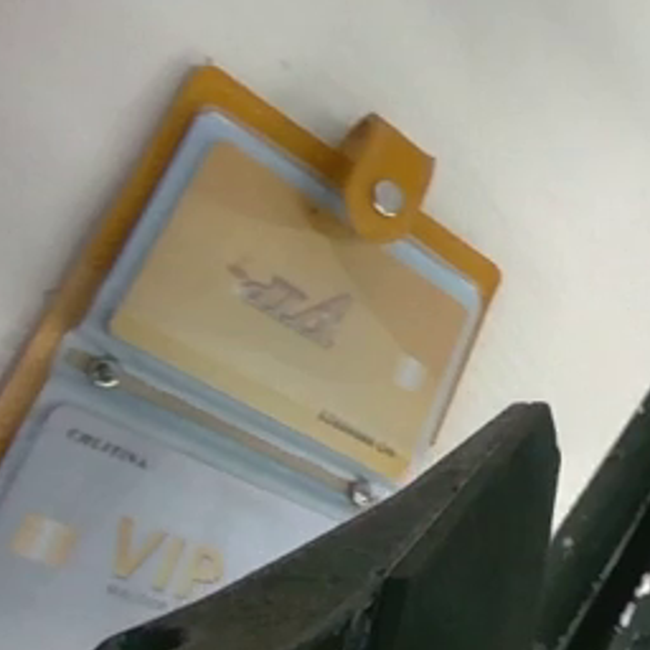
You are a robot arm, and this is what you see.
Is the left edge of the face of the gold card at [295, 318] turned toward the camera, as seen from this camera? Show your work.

Normal (right, down, forward): (0.52, -0.07, -0.85)
Result: Yes

